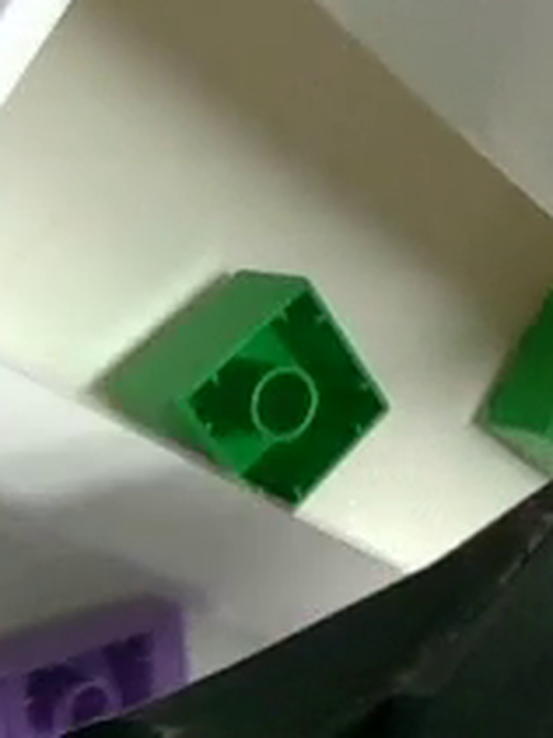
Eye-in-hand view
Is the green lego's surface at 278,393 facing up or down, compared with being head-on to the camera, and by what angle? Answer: Down by 16°
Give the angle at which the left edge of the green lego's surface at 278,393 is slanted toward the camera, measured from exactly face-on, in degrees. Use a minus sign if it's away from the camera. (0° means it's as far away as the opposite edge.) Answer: 36
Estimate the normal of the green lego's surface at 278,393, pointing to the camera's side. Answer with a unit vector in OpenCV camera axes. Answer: x=0.57, y=0.22, z=-0.79
